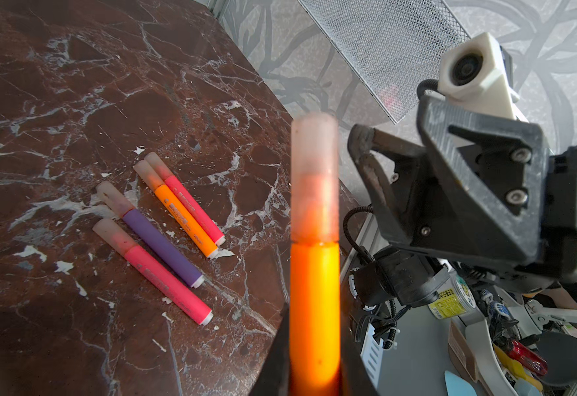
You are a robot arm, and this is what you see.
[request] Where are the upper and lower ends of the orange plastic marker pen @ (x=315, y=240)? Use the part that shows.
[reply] (x=315, y=113) and (x=315, y=395)
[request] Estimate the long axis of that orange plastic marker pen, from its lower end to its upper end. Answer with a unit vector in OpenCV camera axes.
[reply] (0.00, -1.00, 0.04)
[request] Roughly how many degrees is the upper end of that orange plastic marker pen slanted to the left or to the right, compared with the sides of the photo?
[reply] 0°
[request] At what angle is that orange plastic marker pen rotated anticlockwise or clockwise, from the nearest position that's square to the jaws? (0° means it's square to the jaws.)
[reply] 0°
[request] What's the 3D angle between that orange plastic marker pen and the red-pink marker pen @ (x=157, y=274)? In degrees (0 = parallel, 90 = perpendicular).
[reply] 46°
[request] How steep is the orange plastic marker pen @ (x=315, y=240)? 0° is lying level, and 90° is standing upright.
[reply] 31°
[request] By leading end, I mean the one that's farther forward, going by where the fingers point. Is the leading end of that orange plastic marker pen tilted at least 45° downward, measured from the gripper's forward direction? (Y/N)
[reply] N
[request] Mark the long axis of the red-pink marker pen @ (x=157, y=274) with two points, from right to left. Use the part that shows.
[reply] (x=209, y=321) and (x=98, y=221)
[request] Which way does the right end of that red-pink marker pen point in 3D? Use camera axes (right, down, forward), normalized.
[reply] (0.71, 0.70, 0.06)
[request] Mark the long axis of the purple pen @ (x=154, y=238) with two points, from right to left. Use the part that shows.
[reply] (x=200, y=285) and (x=99, y=184)
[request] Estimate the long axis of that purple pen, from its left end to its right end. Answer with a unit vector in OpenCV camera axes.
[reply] (0.69, 0.72, 0.02)
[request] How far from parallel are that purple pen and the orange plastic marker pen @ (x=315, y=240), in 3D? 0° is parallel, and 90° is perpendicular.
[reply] 44°
